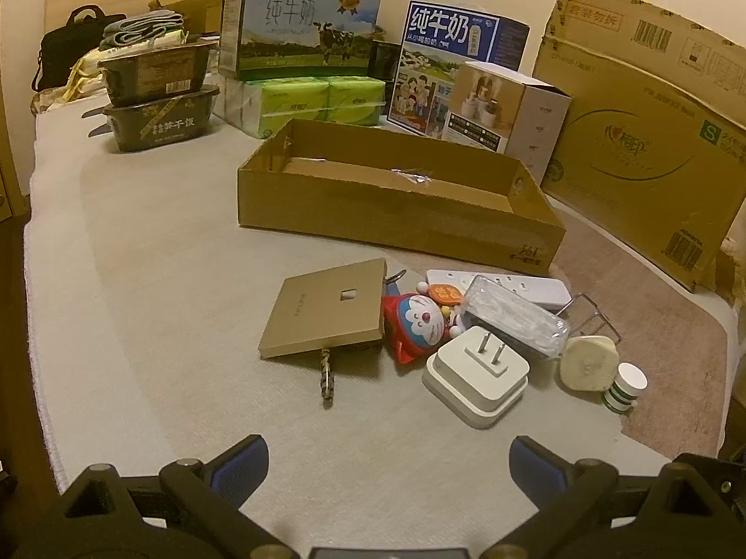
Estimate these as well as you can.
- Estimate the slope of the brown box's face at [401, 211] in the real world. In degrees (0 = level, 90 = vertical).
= 90°
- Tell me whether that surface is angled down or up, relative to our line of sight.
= Down
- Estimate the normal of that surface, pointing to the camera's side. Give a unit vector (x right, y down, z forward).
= (-0.07, 0.60, -0.80)
